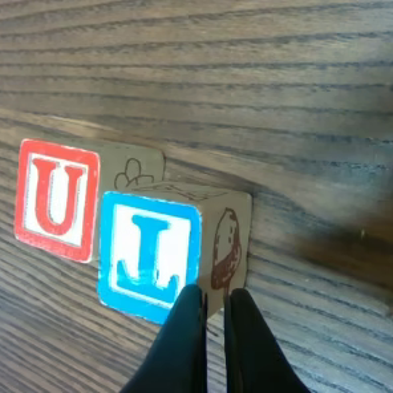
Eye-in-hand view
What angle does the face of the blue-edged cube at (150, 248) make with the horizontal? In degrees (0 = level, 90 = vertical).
0 degrees
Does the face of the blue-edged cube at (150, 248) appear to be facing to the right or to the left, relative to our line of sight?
to the left
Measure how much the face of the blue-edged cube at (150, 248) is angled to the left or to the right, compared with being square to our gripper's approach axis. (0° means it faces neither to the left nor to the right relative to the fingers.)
to the left by 27 degrees
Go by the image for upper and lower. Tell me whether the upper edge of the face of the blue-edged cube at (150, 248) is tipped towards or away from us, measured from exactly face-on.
towards us
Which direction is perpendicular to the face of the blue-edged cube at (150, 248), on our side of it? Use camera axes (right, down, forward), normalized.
[-0.49, 0.10, -0.87]
